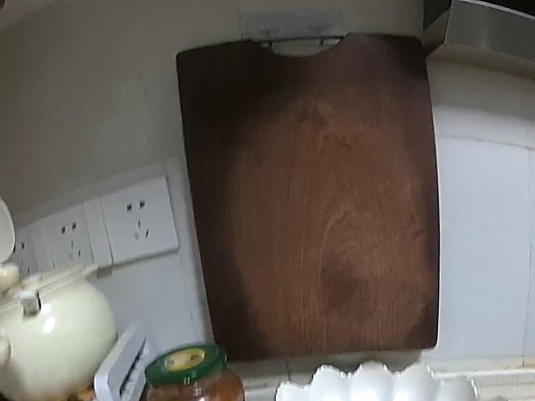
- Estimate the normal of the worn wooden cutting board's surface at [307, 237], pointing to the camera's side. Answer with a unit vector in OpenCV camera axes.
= [-0.06, -0.01, -1.00]
